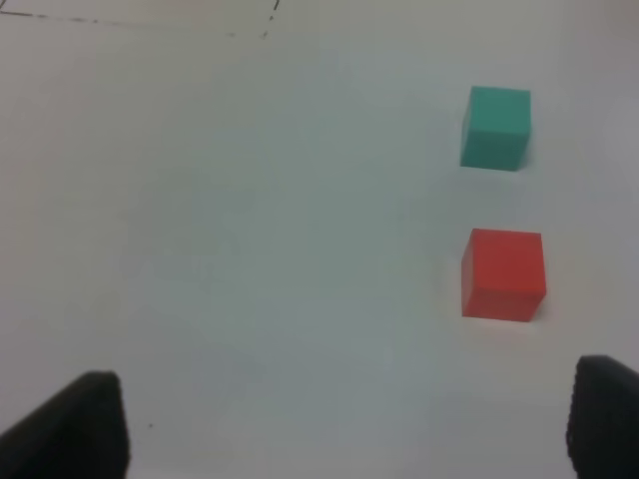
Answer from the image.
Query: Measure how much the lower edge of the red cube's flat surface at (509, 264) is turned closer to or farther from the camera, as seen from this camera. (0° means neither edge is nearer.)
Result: 29° closer
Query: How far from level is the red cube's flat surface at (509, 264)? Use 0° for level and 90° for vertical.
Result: 4°
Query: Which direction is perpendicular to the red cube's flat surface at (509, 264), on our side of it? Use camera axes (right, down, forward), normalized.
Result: x=-0.07, y=-0.52, z=-0.85
